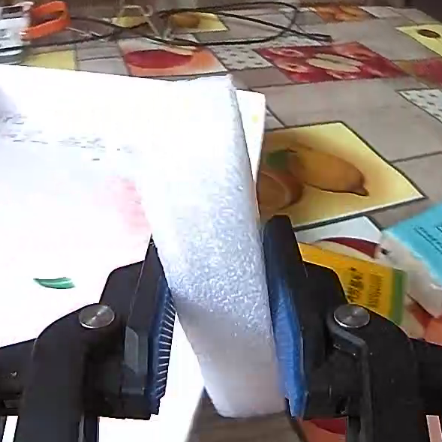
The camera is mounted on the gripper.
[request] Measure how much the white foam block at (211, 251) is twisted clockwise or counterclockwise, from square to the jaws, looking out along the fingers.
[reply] 11° CCW
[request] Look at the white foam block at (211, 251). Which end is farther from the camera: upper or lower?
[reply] Lower
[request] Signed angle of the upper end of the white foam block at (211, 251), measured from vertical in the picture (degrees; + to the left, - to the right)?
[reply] 12
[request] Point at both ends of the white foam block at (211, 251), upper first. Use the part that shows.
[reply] (177, 82) and (249, 417)
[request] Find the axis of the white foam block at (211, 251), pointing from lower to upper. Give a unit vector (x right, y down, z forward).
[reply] (-0.18, -0.90, -0.41)
